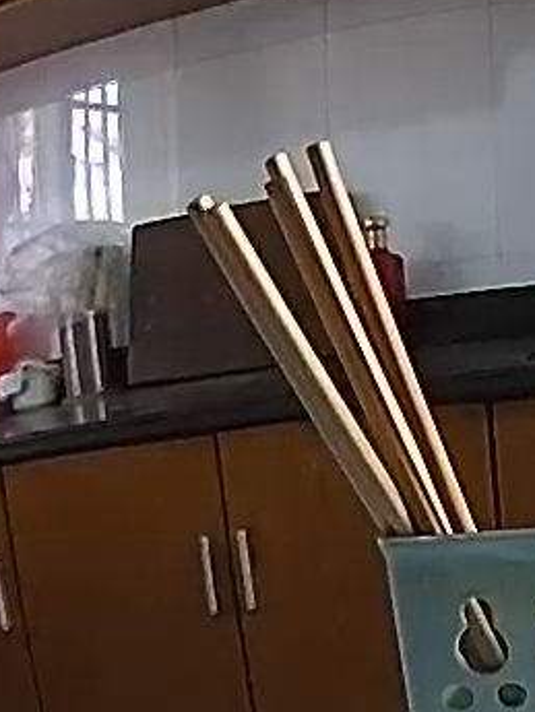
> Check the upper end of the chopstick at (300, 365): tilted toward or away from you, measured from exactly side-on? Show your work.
Ends: upper (200, 195); lower (404, 535)
Axis, lower to upper (right, down, forward): (-0.52, -0.82, -0.25)
Result: Toward me
